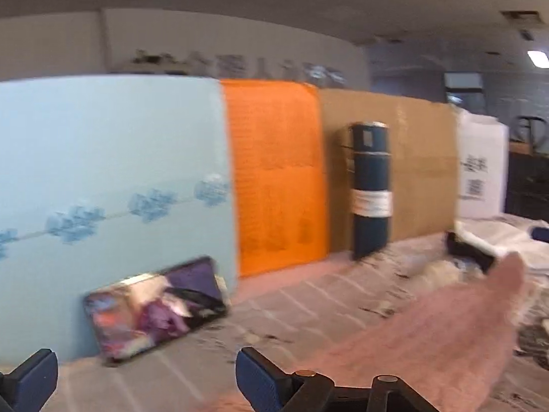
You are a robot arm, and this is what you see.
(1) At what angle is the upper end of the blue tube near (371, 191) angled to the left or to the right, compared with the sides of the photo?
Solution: 1° right.
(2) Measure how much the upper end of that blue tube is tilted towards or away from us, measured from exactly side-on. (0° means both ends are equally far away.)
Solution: 8° towards.
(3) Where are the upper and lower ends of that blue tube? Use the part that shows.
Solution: (369, 121) and (367, 261)
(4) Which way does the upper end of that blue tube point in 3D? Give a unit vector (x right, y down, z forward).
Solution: x=-0.02, y=-0.98, z=-0.18
